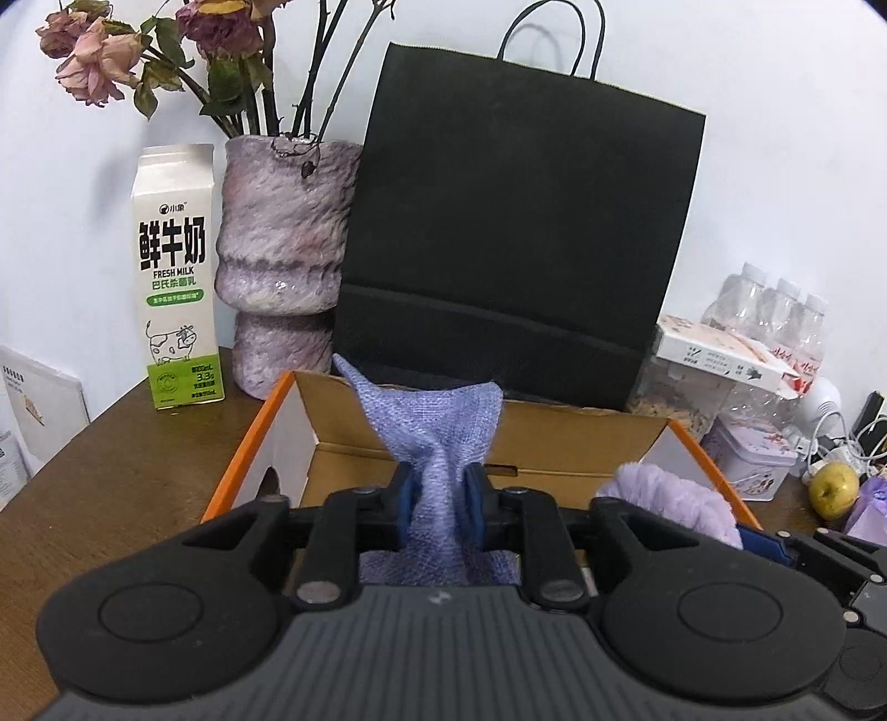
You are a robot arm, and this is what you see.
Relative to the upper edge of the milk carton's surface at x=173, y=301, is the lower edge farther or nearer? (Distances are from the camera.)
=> Farther.
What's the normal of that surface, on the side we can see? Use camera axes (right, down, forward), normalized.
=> [0.54, 0.43, -0.73]
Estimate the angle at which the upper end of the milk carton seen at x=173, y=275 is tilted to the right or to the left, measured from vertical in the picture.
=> Left by 2 deg.
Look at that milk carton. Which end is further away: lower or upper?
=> Lower.
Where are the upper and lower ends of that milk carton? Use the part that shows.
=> x=176, y=145 and x=187, y=405
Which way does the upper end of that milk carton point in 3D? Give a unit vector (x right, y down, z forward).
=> [0.14, -0.91, -0.40]
